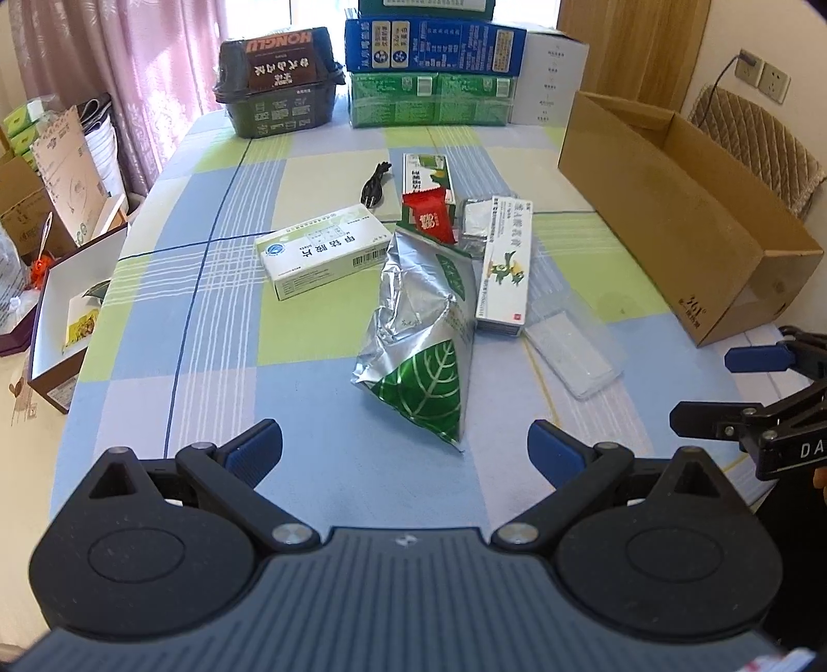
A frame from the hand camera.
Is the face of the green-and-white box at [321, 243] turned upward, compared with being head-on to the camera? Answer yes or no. yes
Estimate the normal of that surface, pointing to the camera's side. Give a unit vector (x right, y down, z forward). [0.06, -0.62, -0.79]
